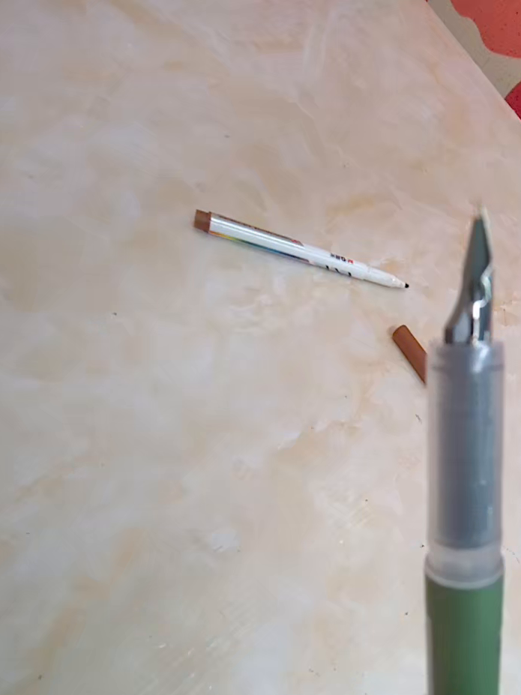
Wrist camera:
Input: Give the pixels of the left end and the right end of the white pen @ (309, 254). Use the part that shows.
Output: (194, 217) and (408, 286)
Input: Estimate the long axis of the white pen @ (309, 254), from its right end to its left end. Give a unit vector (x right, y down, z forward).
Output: (-0.97, -0.18, -0.17)
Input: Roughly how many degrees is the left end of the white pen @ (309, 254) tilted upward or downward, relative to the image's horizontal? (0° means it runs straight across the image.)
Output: 18° up
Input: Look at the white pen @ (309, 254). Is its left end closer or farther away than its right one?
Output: closer
